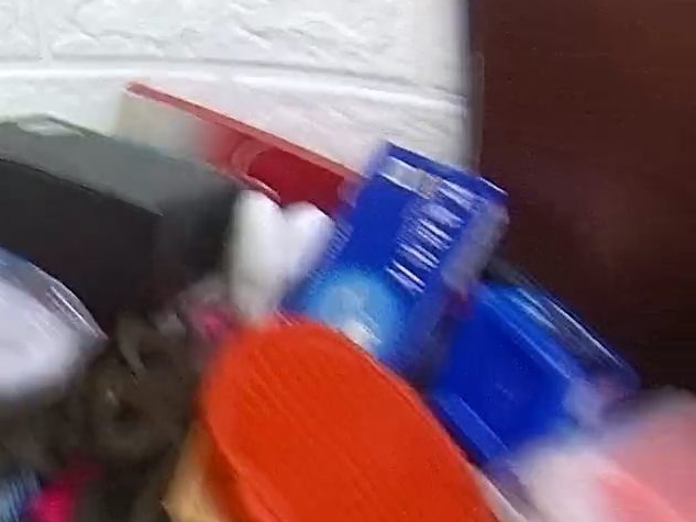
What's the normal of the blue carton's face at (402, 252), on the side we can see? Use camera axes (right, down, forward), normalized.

(-0.26, -0.51, -0.82)

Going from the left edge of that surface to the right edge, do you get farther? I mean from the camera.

No.

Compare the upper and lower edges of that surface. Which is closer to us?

Lower.

